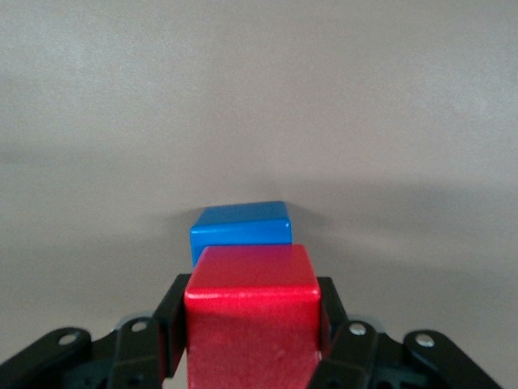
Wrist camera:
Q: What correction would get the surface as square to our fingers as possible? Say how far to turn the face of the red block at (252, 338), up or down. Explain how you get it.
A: Normal (right, down, forward): (-0.01, 0.20, -0.98)
Fingers: (0.05, -0.20, 0.98)
Result: 0°
